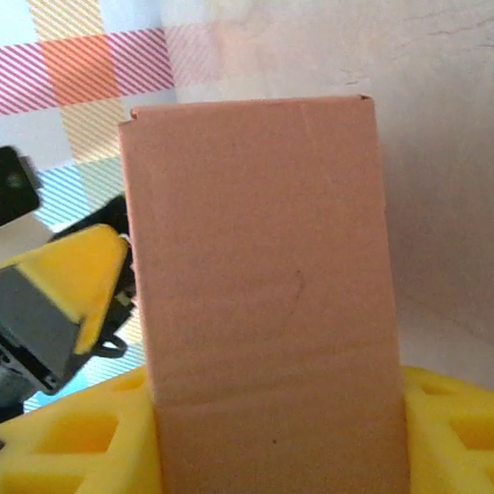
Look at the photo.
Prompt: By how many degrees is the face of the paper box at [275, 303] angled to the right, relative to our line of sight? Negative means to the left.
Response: 8

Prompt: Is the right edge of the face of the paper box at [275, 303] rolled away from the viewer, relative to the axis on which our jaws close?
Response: Yes.

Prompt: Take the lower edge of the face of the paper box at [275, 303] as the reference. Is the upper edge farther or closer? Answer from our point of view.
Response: Closer.

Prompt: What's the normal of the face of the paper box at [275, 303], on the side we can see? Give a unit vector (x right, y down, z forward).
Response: x=0.07, y=0.10, z=-0.99

